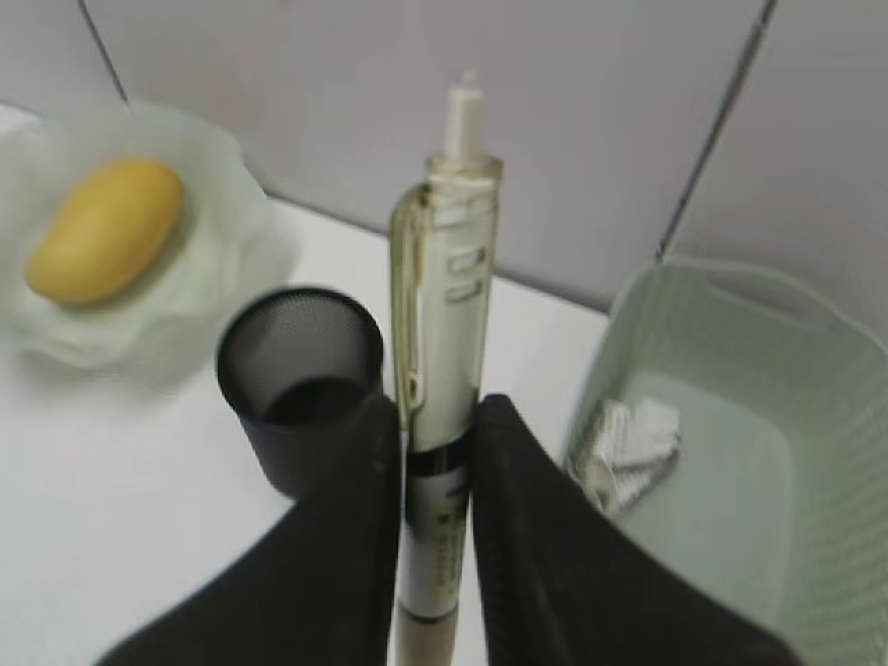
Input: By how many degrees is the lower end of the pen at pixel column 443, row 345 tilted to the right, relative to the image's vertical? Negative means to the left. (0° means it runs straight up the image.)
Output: -3
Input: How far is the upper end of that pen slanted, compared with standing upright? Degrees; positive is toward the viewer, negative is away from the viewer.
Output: -33
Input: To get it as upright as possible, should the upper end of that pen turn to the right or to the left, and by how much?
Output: turn it 1° left
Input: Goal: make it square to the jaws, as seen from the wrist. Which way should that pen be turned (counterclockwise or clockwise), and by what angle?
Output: turn it 2° CCW
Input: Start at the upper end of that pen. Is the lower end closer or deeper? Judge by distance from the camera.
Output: deeper
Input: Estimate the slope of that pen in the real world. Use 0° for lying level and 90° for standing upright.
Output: 57°
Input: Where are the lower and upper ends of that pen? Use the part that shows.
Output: column 429, row 631 and column 455, row 73
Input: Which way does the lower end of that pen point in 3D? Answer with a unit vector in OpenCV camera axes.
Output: [-0.04, 0.91, 0.42]
